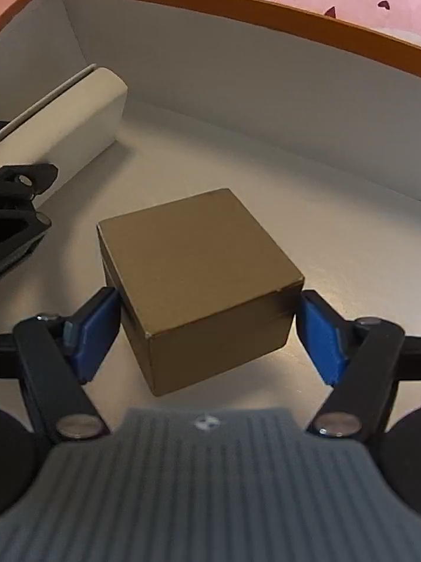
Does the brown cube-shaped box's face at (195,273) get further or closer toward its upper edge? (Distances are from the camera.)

Further

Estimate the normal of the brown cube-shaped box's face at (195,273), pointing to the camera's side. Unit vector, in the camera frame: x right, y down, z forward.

x=0.03, y=-0.65, z=-0.76

